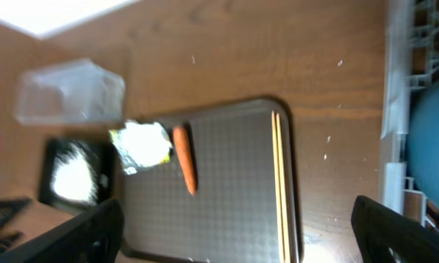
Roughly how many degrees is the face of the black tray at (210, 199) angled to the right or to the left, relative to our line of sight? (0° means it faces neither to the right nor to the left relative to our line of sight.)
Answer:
33 deg left
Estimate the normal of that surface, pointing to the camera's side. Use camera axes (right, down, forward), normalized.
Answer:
[-0.51, -0.11, -0.85]
